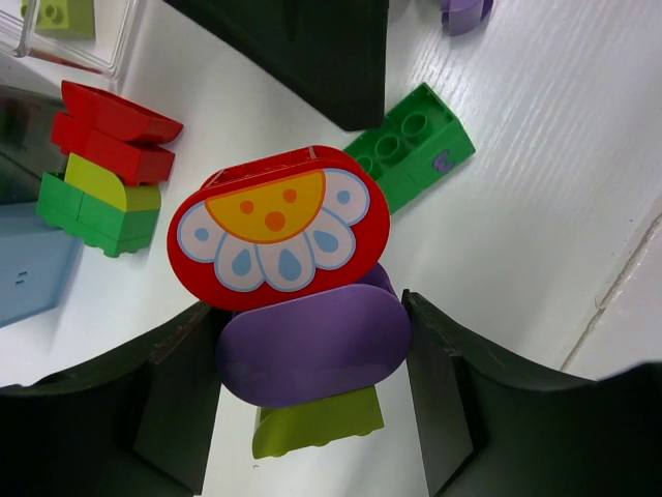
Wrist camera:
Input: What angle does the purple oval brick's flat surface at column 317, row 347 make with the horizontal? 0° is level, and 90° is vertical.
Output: 23°
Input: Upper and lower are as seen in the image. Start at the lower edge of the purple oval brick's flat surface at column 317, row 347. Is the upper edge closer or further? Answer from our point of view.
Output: closer
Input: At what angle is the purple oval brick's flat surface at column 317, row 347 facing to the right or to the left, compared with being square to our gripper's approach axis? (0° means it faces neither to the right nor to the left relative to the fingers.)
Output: to the right by 8°
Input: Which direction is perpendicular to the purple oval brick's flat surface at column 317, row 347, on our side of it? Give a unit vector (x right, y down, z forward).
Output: x=0.11, y=0.31, z=-0.95
